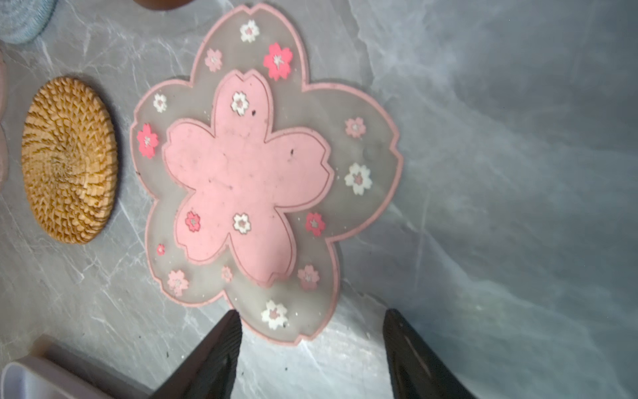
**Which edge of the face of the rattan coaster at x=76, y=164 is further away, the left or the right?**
The left edge

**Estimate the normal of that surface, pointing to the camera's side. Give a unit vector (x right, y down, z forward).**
(-0.31, 0.07, -0.95)

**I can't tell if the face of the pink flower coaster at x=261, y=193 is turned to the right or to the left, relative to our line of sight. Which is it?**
To the left

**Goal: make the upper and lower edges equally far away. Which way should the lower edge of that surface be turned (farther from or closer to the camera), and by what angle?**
Turn it 3 degrees closer to the camera

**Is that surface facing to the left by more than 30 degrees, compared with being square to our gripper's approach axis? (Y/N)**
N

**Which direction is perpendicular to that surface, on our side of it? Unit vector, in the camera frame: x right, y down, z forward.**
(-0.27, 0.07, -0.96)

